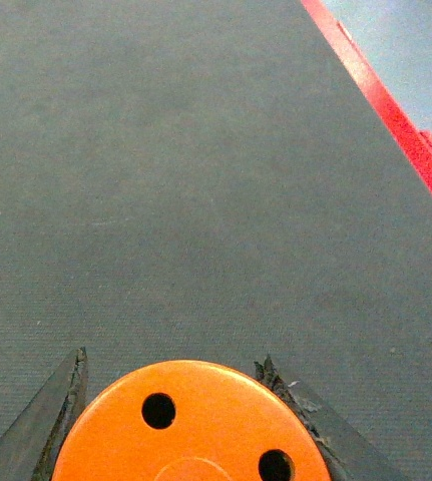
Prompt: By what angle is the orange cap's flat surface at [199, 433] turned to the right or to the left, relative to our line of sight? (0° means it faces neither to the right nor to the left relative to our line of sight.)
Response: to the right by 5°

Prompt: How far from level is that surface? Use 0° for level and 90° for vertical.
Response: 2°

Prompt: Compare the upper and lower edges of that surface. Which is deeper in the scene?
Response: the upper edge

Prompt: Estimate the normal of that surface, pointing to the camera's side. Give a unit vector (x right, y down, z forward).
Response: (0.10, -0.64, -0.76)

